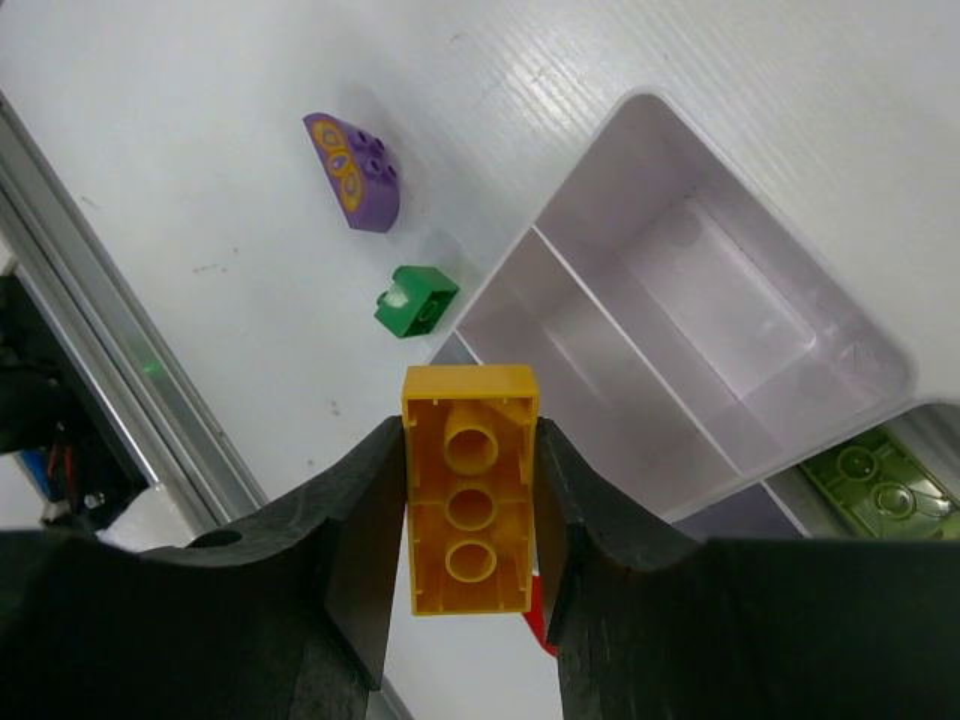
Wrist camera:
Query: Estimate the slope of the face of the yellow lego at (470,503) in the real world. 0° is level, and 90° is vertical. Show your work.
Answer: Normal (right, down, forward): (0.02, 0.30, -0.95)
Up: (-0.39, 0.11, -0.91)
Result: 26 deg
